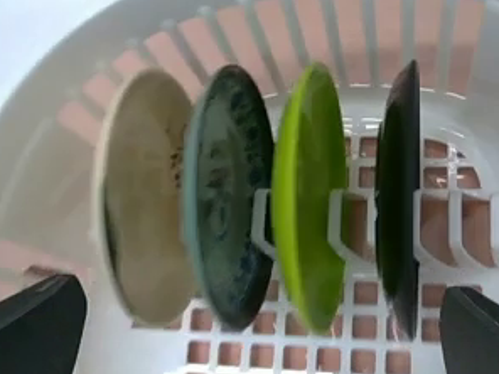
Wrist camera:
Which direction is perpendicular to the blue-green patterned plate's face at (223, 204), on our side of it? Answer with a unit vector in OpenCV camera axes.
(0.96, -0.02, -0.28)

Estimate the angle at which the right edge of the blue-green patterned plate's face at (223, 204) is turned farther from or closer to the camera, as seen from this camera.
Farther by 71 degrees

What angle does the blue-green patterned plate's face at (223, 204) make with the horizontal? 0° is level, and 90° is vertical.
88 degrees

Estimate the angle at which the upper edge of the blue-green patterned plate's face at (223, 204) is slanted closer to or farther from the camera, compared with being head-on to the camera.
Farther by 3 degrees

